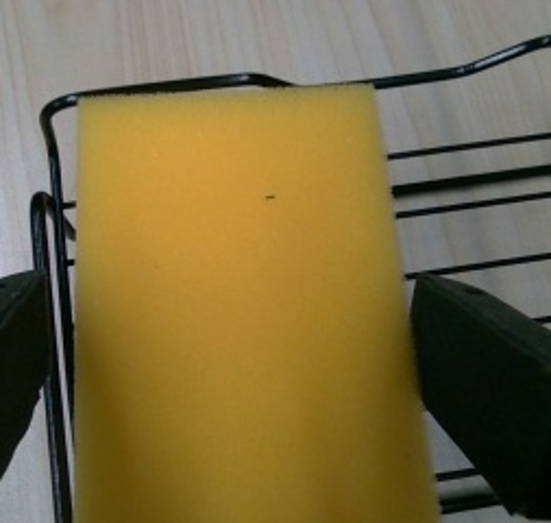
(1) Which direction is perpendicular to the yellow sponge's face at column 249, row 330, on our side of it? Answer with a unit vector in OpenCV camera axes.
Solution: [0.16, -0.23, -0.96]
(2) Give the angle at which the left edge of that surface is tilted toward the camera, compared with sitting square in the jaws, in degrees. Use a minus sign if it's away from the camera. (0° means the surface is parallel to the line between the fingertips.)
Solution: -2
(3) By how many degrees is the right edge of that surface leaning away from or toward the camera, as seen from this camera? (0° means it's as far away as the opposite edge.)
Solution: 7° away
